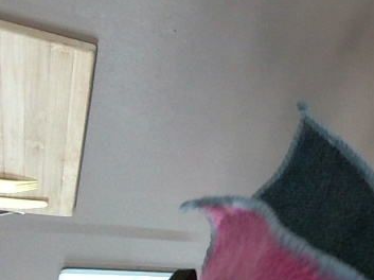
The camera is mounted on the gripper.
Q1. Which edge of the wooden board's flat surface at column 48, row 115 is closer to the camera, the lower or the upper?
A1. the upper edge

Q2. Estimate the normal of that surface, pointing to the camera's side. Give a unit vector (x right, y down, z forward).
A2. x=-0.05, y=0.73, z=-0.68

